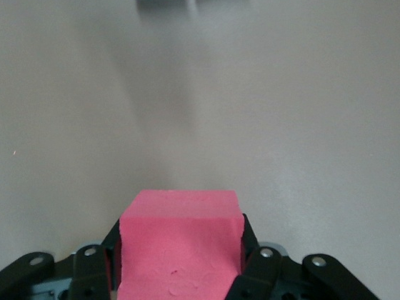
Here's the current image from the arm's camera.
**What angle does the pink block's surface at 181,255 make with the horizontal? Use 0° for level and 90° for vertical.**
13 degrees

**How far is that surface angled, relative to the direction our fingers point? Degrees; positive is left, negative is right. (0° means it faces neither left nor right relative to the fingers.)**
0

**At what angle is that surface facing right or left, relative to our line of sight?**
Left by 4 degrees

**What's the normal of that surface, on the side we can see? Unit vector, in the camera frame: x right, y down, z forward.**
x=-0.01, y=0.02, z=-1.00

